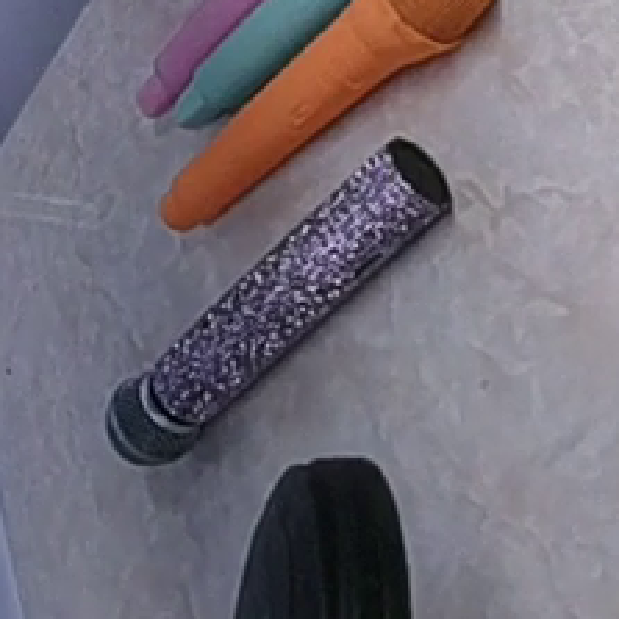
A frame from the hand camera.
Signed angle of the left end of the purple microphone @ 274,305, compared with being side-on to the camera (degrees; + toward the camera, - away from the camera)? -37
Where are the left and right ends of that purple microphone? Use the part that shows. 120,454 and 432,160
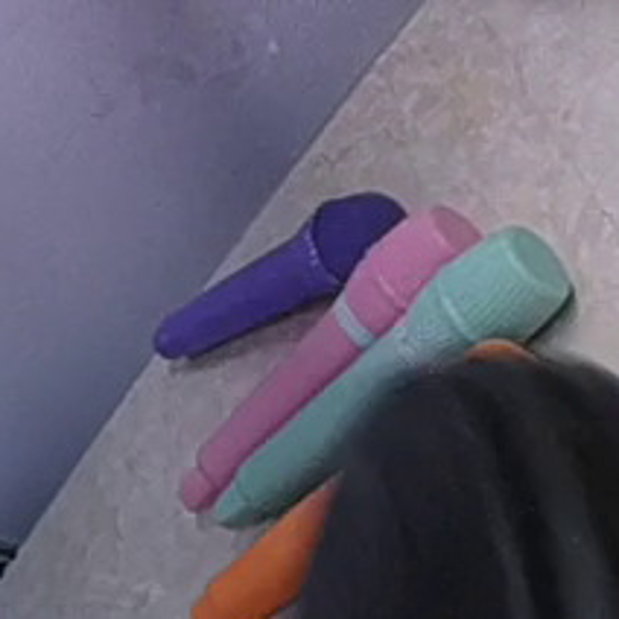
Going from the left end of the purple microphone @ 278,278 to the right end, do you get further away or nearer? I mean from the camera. Nearer.
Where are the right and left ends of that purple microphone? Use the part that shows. 399,204 and 159,355
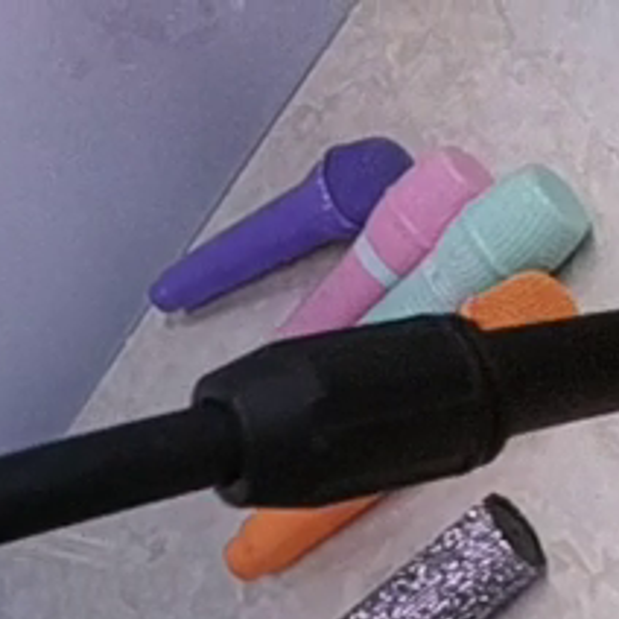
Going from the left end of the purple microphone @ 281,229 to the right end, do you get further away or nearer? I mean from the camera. Nearer.
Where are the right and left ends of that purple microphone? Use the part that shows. 408,154 and 156,307
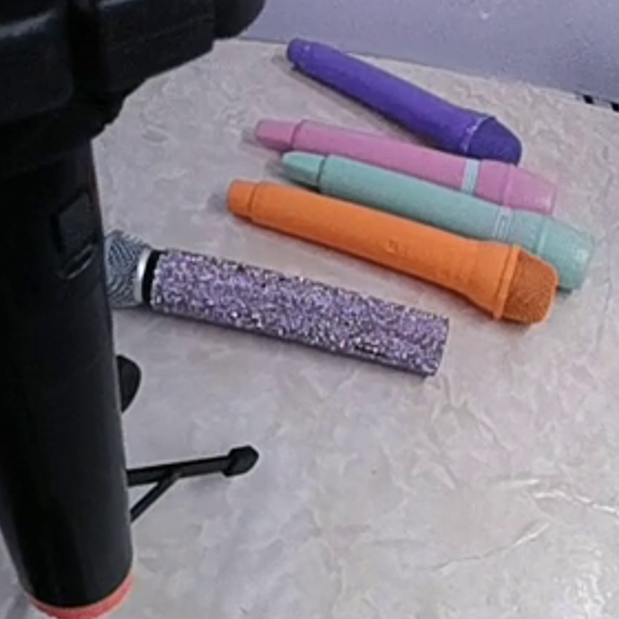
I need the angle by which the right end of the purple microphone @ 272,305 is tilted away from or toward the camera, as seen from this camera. Toward by 5 degrees.
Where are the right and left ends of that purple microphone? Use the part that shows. 442,354 and 101,263
